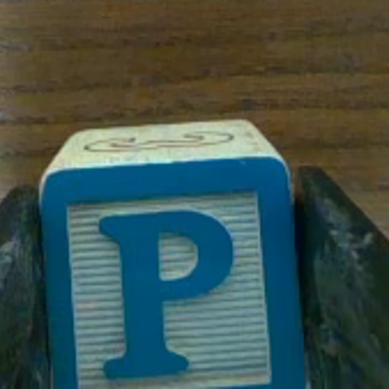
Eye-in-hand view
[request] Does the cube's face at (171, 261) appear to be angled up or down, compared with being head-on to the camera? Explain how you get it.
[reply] Normal (right, down, forward): [0.03, 0.14, -0.99]
Result: down
